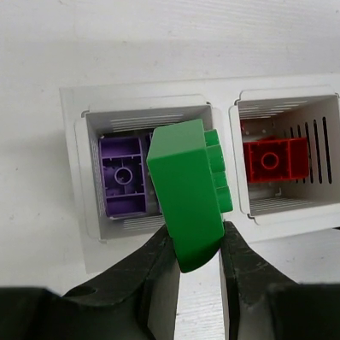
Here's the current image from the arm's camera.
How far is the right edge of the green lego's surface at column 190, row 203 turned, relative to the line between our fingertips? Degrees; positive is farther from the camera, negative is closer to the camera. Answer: 2
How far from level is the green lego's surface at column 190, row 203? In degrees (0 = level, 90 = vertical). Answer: 31°.
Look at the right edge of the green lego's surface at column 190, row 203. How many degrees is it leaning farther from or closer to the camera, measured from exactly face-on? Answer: 1° closer.
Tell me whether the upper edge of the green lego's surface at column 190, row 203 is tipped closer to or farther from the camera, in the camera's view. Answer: Closer.
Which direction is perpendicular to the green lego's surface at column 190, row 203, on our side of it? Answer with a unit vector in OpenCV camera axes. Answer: [-0.08, 0.44, -0.90]
